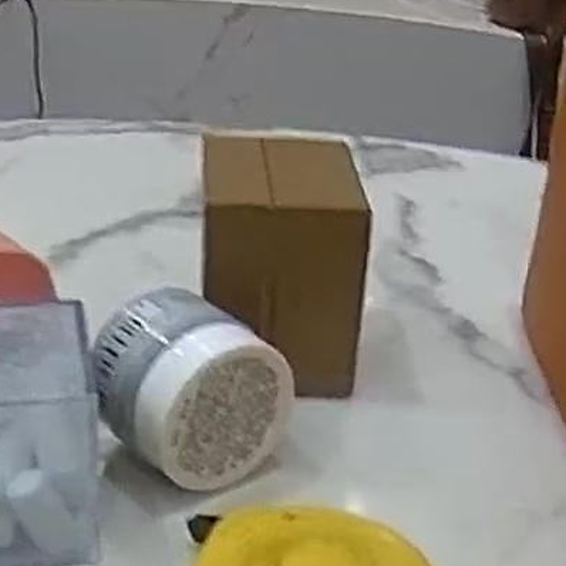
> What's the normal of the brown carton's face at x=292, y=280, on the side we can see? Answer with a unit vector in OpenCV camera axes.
x=0.09, y=0.42, z=-0.90
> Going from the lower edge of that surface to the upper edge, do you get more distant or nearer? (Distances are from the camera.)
Nearer.
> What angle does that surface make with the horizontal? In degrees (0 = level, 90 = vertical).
89 degrees.
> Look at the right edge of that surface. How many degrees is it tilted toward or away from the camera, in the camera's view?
6 degrees away.
